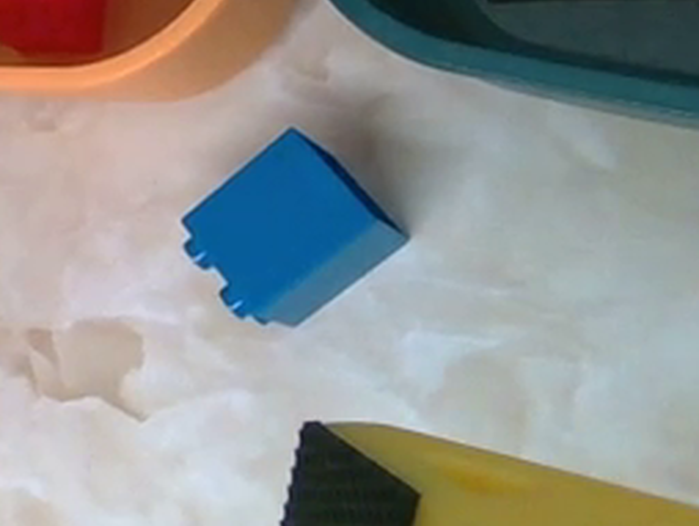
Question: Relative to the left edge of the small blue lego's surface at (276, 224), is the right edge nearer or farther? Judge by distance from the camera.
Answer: Nearer.

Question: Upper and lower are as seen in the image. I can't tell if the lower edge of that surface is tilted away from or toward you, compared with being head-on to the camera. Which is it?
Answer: Toward me.

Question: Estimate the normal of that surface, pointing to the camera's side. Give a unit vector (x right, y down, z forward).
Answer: [-0.25, -0.11, -0.96]

